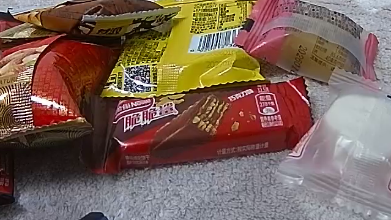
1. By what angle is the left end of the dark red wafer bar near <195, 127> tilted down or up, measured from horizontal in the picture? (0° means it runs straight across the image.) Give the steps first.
Ends: left <81, 144>; right <310, 110>
Result: 8 degrees down
